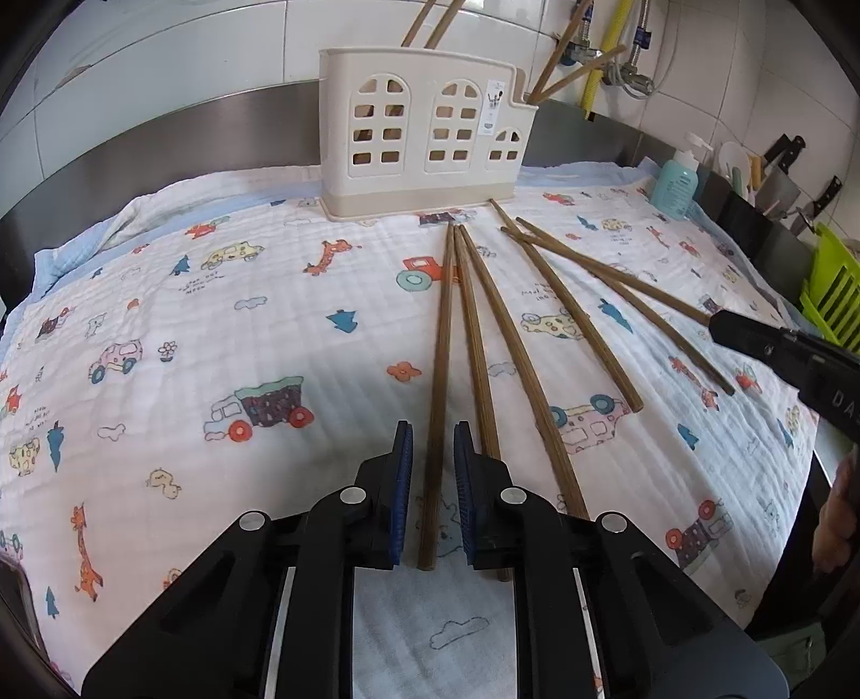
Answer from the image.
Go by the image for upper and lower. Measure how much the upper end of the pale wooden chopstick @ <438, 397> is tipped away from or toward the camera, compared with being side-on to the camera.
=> 44 deg away
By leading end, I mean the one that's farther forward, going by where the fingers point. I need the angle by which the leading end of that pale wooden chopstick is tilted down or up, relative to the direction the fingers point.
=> 34 deg up
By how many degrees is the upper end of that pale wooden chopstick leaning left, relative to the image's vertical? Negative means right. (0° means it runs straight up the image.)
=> -4
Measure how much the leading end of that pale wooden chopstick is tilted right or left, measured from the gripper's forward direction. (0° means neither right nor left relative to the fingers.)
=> 5 deg right
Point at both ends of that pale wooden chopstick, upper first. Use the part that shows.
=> <450, 222> and <425, 569>
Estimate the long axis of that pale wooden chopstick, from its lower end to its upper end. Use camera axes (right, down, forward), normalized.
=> (0.08, -0.76, 0.64)
